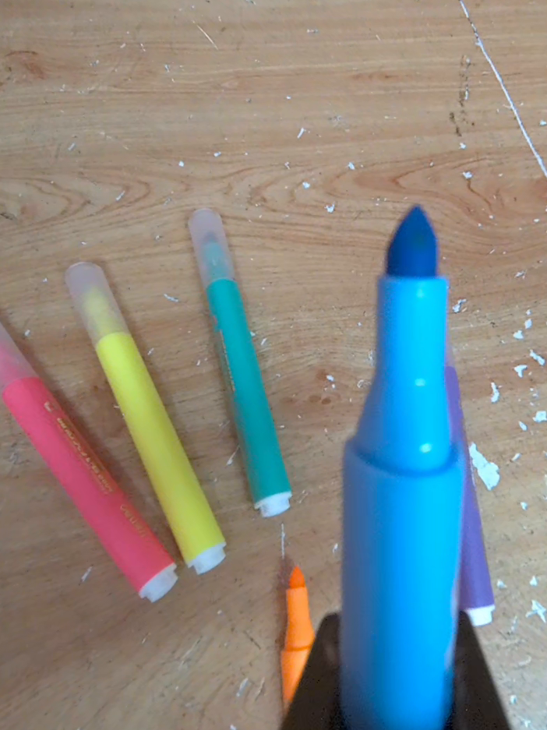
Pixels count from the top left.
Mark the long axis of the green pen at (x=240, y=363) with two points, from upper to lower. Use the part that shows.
(x=203, y=208) and (x=277, y=515)
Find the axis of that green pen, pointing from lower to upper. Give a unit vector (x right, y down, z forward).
(-0.25, -0.91, 0.32)
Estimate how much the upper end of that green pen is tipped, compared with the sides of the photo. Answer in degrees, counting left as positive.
14
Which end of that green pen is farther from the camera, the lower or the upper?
the upper end
